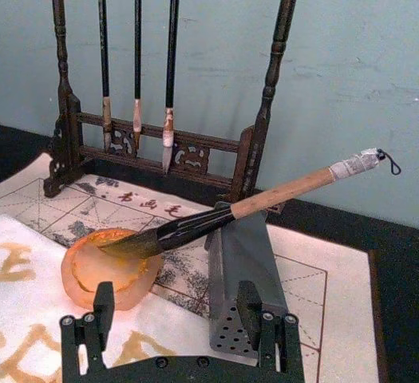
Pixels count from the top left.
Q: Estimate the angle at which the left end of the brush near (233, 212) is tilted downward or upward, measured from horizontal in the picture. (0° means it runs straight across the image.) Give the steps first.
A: Ends: left (104, 261); right (384, 154)
Result: Down by 21 degrees
